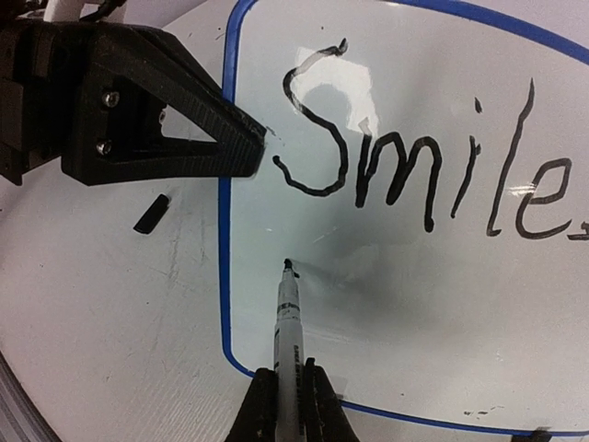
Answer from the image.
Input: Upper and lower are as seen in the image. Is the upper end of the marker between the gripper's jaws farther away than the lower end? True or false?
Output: True
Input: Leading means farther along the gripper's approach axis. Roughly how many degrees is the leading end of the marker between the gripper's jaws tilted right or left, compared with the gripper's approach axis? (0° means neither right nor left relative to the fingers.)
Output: 0 deg
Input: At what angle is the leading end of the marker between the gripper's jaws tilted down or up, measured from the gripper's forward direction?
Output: 3 deg up
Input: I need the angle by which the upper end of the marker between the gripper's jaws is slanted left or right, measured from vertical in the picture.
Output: 0 deg
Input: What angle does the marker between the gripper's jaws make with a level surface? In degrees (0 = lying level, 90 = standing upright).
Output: 31 deg
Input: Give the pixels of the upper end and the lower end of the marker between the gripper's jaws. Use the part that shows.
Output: (288, 259) and (288, 441)
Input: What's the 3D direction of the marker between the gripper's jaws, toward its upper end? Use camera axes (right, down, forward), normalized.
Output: [-0.02, -0.49, 0.87]
